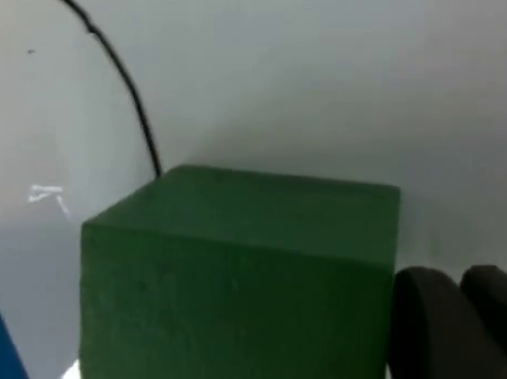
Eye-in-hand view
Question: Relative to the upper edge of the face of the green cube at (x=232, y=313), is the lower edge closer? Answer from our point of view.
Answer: No

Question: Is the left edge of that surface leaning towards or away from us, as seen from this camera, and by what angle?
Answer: 17 degrees away from us

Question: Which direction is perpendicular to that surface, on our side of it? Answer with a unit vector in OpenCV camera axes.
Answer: [-0.24, 0.15, -0.96]

